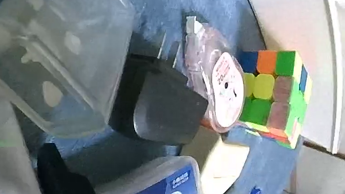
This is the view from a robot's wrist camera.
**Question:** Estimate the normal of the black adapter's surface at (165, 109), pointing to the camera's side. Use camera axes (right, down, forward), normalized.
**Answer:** [0.71, 0.20, -0.68]

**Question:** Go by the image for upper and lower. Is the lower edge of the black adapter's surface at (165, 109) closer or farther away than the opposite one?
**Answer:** Farther away.

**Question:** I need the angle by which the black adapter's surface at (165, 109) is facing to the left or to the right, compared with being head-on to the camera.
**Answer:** 45 degrees to the right.

